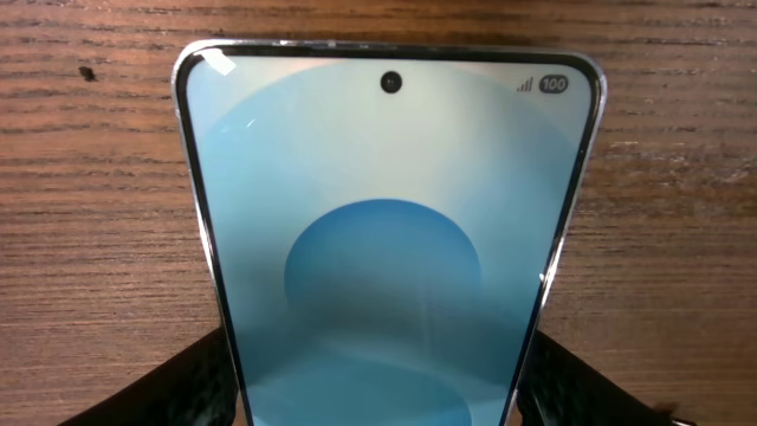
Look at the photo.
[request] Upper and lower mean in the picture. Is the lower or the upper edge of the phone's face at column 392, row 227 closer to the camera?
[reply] Upper.
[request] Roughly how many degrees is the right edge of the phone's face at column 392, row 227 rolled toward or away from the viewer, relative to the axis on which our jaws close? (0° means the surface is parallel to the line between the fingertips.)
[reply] 2° away.
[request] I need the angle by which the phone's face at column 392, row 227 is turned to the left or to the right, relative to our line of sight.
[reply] 4° right.
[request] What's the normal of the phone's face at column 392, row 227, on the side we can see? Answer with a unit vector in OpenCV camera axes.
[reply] (0.03, 0.39, -0.92)
